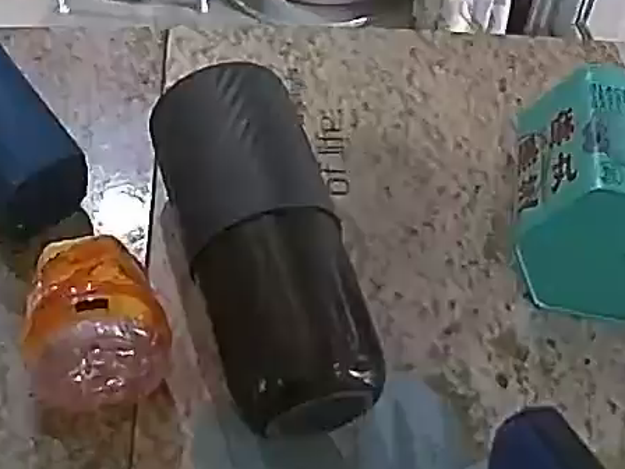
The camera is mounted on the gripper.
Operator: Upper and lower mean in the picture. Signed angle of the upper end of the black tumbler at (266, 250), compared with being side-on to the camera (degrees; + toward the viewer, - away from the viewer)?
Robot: -28
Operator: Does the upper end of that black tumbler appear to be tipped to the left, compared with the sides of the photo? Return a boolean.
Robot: true
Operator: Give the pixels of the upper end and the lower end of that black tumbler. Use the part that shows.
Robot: (212, 66) and (315, 434)
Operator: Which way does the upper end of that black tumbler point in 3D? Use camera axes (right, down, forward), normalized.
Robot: x=-0.27, y=-0.85, z=0.45
